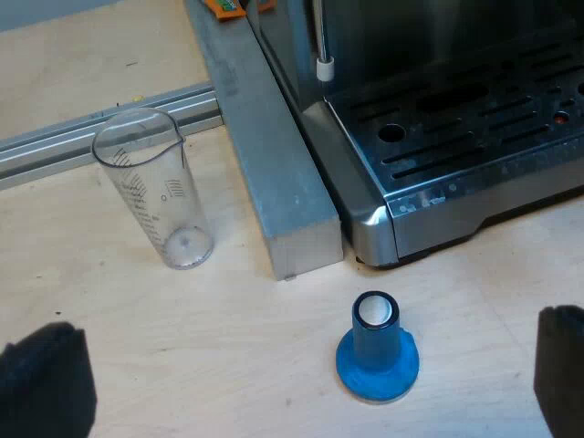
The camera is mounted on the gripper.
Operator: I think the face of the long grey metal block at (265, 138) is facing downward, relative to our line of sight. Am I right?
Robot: no
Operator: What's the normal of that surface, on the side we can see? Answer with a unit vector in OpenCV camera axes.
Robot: x=-0.13, y=-0.63, z=-0.76
